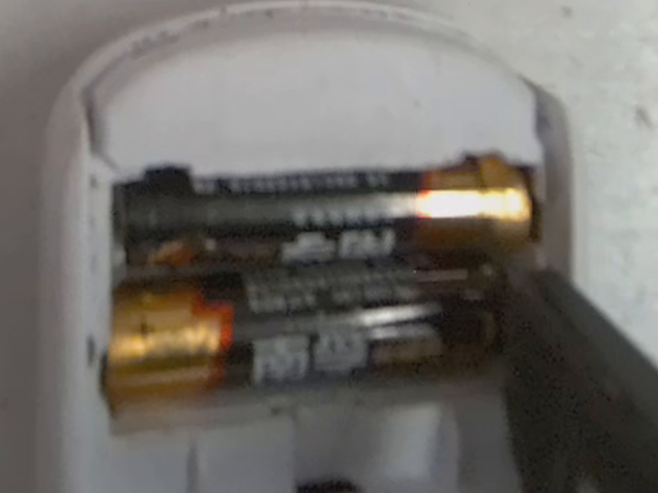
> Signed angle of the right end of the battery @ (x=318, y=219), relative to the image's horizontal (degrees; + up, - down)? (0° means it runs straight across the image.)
2
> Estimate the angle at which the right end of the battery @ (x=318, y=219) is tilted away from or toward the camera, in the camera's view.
13 deg away from the camera
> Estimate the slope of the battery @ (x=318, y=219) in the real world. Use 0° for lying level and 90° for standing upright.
4 deg
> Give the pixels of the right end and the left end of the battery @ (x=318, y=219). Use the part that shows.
(x=537, y=211) and (x=115, y=226)
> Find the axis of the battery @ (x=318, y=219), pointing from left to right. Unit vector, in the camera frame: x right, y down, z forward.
x=0.97, y=-0.08, z=0.23
